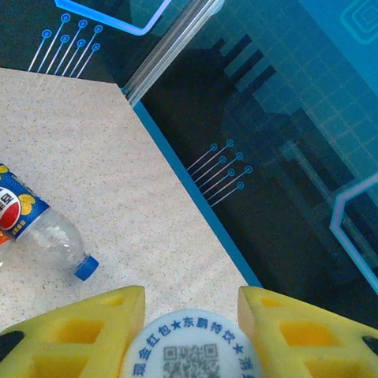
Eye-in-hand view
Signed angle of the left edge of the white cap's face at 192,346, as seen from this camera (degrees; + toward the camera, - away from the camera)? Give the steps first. Normal (right, down, forward): [0.02, -0.81, -0.59]
Result: 2
